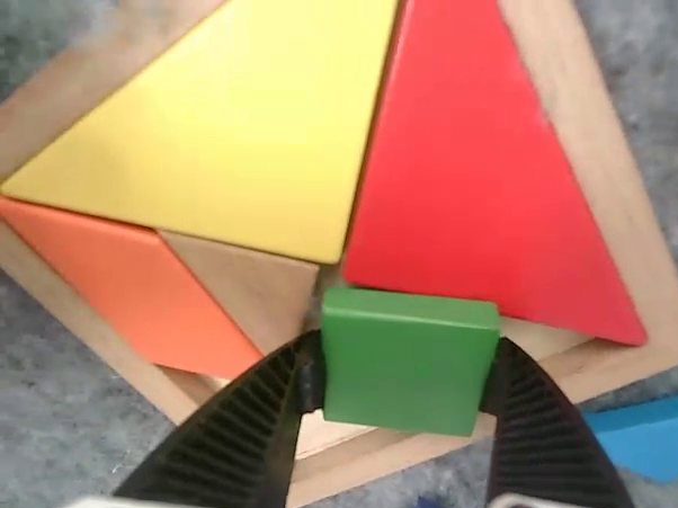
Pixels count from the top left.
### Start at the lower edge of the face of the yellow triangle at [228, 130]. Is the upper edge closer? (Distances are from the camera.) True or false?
true

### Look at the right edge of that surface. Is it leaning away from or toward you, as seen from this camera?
toward

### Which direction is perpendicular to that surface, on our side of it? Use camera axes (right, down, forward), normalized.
x=-0.11, y=0.46, z=-0.88

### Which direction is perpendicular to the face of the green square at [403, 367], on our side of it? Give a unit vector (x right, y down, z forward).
x=-0.20, y=0.53, z=-0.82

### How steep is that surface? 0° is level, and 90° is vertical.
7°

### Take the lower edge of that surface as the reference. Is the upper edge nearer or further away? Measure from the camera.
nearer

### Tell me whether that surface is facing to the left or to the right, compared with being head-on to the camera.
left

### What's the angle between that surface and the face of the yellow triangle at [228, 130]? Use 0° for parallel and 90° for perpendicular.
7°

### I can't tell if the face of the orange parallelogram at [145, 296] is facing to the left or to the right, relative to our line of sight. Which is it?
left

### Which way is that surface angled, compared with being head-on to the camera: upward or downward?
down

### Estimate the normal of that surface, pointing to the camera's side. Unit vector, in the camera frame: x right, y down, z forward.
x=-0.09, y=0.50, z=-0.86

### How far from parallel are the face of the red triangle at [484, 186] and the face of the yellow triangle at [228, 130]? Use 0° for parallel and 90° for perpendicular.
1°

